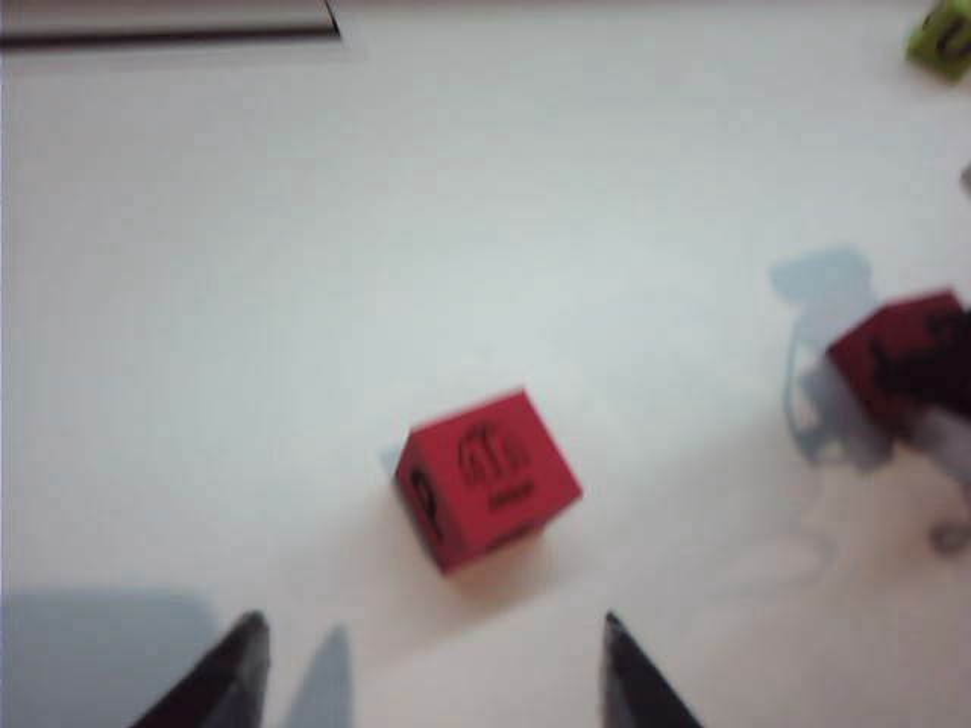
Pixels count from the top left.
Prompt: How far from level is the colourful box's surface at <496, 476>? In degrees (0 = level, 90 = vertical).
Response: 1°

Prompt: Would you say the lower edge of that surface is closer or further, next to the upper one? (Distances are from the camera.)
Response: closer

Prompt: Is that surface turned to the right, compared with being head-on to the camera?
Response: yes

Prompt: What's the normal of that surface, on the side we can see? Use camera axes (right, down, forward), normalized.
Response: x=0.22, y=-0.47, z=-0.85

